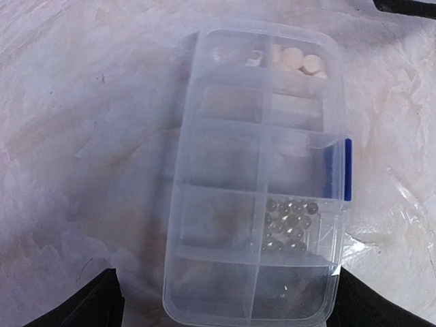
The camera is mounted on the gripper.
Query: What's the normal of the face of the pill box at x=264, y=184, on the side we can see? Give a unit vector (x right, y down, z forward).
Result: x=-0.02, y=-0.18, z=-0.98
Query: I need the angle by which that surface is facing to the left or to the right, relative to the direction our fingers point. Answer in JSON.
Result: {"direction": "none", "degrees": 0}
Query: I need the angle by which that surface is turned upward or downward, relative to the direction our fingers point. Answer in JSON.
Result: {"direction": "up", "degrees": 37}
